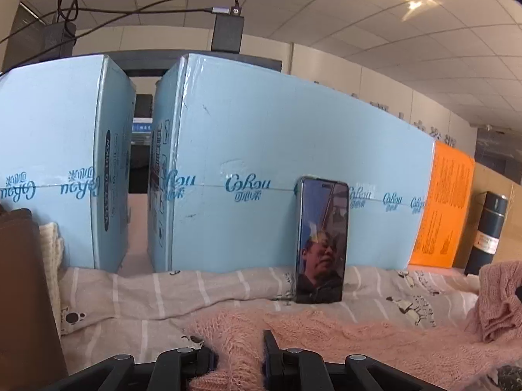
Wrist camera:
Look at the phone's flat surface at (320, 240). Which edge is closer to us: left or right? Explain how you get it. Normal (right, down, forward): (0.39, -0.10, -0.91)
Result: left
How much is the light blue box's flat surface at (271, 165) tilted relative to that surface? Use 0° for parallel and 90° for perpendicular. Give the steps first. Normal (right, down, forward): (0.46, 0.17, -0.87)
Other normal: (0.39, -0.10, -0.91)
Result: 16°
